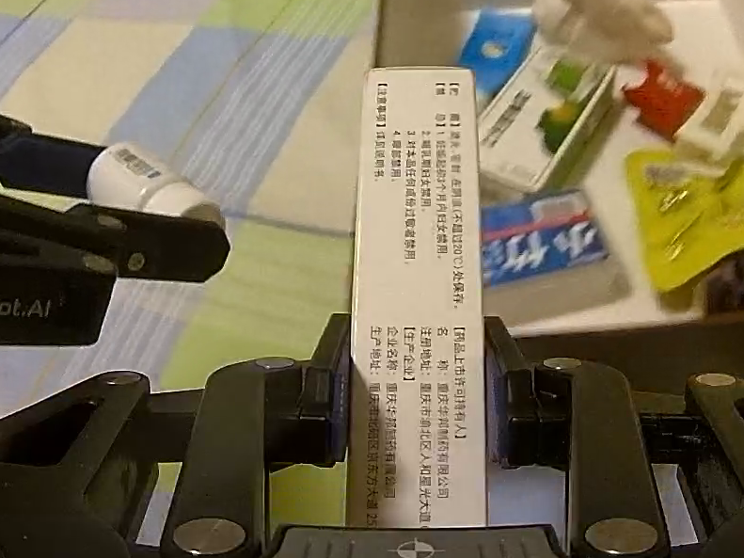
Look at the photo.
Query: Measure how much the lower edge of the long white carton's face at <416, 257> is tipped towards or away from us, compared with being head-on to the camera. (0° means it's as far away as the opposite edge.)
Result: towards by 23 deg
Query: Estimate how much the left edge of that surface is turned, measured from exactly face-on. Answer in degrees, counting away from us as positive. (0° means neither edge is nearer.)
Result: 2
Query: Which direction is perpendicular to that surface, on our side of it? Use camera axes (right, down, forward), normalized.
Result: x=-0.09, y=-0.36, z=-0.93
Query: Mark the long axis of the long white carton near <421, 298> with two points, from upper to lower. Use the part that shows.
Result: <420, 67> and <423, 528>
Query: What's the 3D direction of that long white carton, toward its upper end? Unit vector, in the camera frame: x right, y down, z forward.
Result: x=0.02, y=-0.94, z=0.34
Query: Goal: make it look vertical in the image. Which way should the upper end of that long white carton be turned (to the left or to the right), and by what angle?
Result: 0 deg
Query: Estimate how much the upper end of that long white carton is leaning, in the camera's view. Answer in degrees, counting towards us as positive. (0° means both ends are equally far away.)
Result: -21
